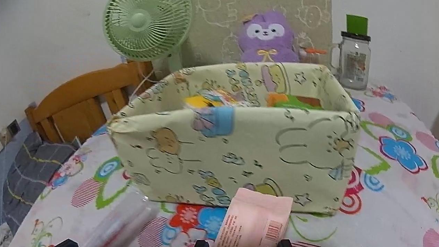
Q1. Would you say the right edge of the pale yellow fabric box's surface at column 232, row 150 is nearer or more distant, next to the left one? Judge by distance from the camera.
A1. Nearer.

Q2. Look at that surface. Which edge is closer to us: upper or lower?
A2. Upper.

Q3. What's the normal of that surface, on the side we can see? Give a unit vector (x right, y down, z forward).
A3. x=-0.24, y=0.47, z=-0.85

